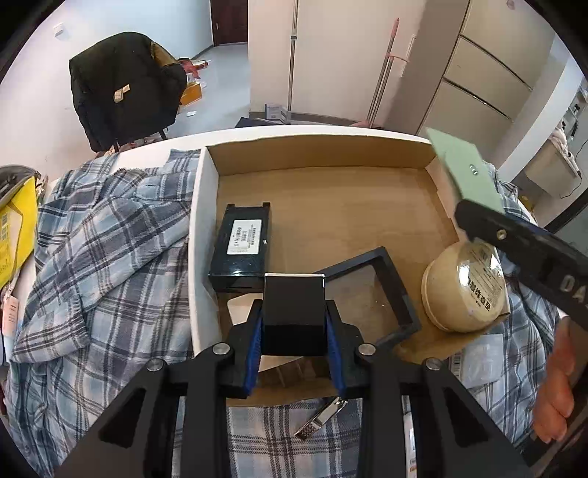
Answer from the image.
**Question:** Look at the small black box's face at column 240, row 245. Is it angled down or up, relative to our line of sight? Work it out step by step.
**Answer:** Normal (right, down, forward): [0.02, -0.67, -0.75]
Result: Up

